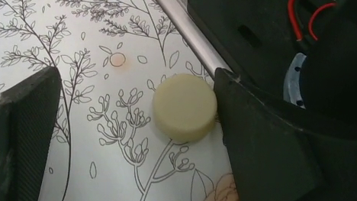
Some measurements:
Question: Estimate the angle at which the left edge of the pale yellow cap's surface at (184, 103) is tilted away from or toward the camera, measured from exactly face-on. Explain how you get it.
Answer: Normal (right, down, forward): (0.00, -0.37, -0.93)
Result: toward by 1 degree

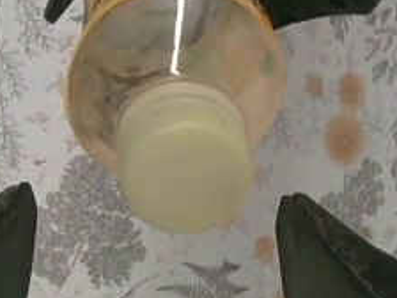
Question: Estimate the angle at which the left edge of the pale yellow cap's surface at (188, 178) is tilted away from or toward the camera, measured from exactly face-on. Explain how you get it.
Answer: Normal (right, down, forward): (0.15, 0.47, -0.87)
Result: toward by 9 degrees

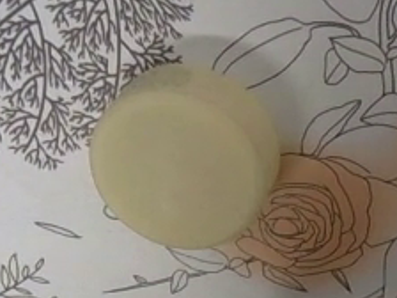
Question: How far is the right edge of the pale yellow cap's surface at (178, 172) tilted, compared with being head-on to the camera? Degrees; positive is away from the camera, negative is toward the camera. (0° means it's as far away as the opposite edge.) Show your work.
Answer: Normal (right, down, forward): (-0.22, 0.39, -0.89)
Result: -16

